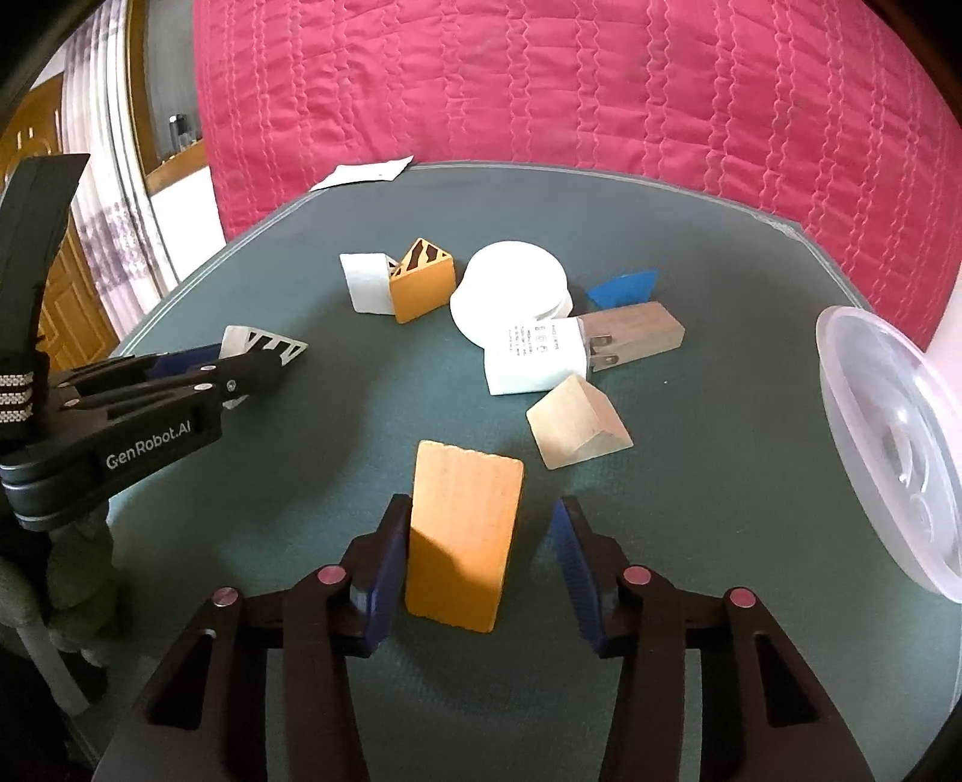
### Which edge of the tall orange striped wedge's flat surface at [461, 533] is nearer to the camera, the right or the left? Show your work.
Normal (right, down, forward): [-0.16, 0.01, -0.99]
Result: Right.

